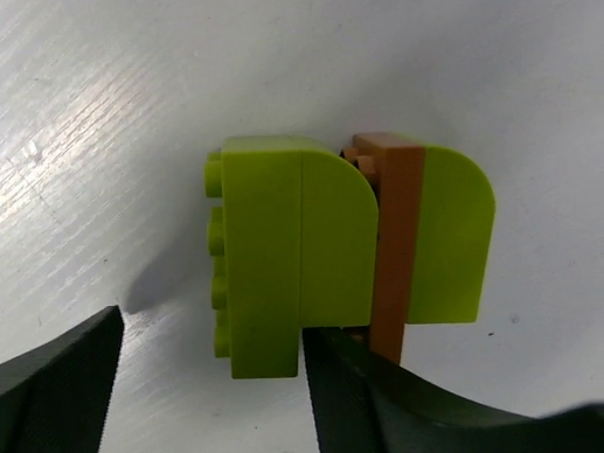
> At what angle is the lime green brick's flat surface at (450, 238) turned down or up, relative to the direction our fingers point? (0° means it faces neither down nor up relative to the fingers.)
up by 29°
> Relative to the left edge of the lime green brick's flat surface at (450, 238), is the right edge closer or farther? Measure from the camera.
farther
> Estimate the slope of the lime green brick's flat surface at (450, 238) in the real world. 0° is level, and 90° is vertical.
2°
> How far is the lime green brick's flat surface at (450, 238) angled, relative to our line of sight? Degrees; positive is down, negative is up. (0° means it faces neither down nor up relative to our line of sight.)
20
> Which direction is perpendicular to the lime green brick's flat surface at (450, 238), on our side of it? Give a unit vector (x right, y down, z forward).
(0.16, 0.29, -0.94)
